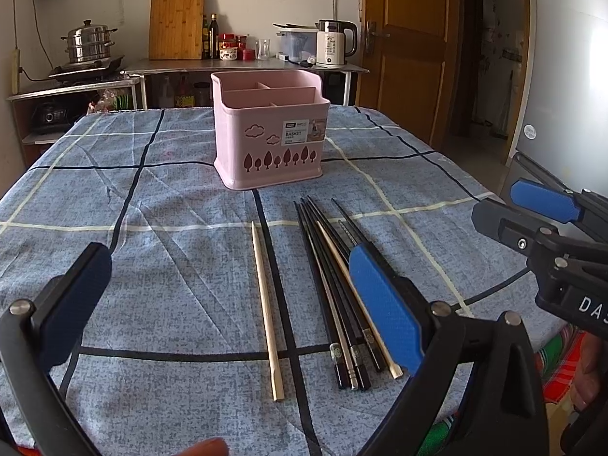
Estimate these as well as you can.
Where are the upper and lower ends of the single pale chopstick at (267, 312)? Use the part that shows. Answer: (253, 221) and (278, 401)
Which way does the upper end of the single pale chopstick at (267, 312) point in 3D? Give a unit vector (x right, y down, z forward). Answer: [-0.23, -0.62, 0.75]
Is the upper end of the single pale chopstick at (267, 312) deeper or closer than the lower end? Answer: Deeper.
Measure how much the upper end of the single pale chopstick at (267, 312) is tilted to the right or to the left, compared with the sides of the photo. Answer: Left by 8 degrees.
